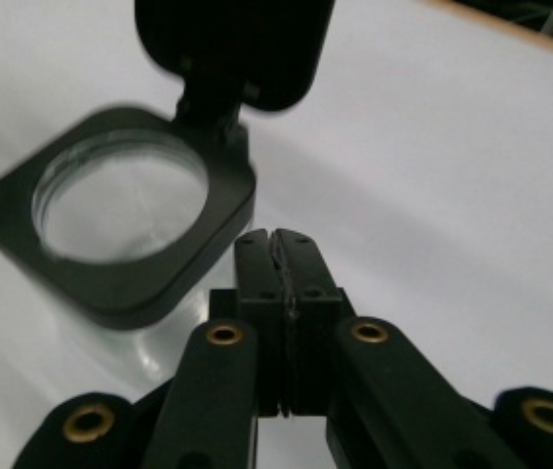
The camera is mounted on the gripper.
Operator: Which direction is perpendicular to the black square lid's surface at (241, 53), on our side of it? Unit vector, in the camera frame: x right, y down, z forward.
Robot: (-0.26, 0.51, -0.82)
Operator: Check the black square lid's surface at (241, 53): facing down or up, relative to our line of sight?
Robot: down
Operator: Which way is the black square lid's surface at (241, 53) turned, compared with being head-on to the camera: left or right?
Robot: left
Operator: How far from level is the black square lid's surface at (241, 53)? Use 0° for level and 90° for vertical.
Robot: 70°
